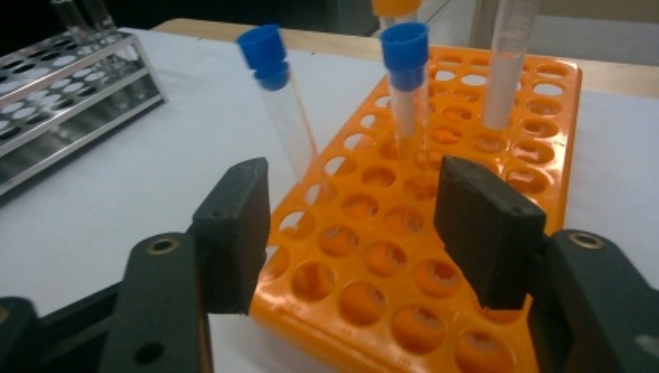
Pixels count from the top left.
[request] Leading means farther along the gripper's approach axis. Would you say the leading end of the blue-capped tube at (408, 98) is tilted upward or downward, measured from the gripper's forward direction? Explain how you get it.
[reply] Ends: lower (413, 166); upper (404, 23)
Axis, upper to lower (right, down, forward): (0.24, 0.50, 0.83)
Fingers: (-0.01, -0.31, 0.95)
Result: downward
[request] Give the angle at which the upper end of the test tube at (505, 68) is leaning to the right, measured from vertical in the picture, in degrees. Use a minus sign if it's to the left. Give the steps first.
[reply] Ends: upper (518, 0); lower (493, 128)
Result: 11
